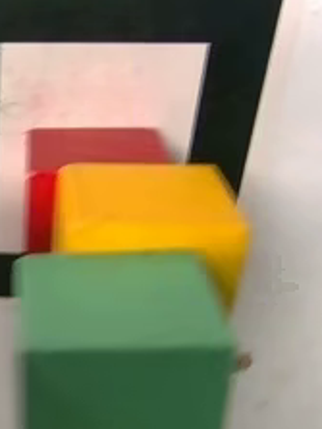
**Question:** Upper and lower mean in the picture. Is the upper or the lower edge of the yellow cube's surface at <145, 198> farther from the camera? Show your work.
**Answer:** Normal (right, down, forward): [0.12, -0.91, -0.39]
Result: The upper edge.

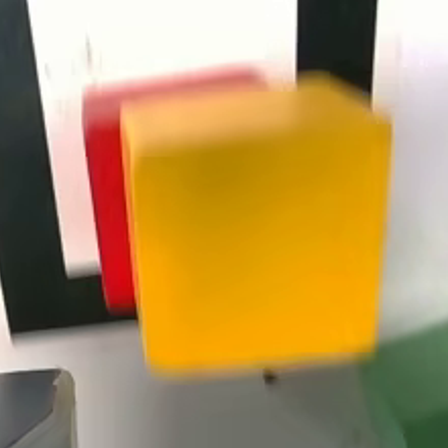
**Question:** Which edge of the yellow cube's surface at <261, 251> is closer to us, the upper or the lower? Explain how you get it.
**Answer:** Normal (right, down, forward): [0.14, 0.36, -0.92]
Result: The upper edge.

